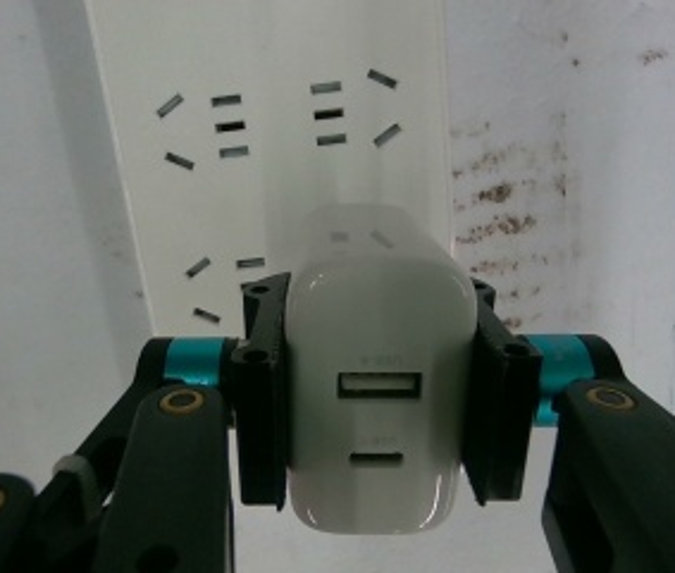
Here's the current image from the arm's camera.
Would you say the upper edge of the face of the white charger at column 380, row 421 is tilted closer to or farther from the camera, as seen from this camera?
Closer
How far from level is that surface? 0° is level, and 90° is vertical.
2°
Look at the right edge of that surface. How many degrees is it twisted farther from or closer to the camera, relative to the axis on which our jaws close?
Farther by 1°
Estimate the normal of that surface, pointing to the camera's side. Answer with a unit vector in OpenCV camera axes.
(0.07, 0.27, -0.96)
